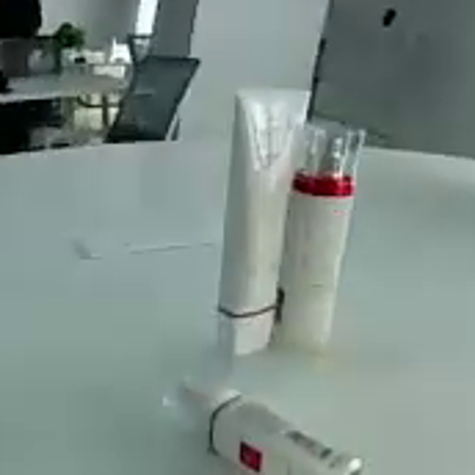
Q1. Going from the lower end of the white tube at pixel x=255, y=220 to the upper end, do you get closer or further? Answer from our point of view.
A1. closer

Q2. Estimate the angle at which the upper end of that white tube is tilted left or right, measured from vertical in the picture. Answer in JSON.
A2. {"direction": "right", "degrees": 7}

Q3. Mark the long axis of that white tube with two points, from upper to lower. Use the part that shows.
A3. x=274, y=87 and x=242, y=355

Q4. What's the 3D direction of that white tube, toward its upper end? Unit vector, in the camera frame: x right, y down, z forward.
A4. (0.08, -0.95, -0.30)

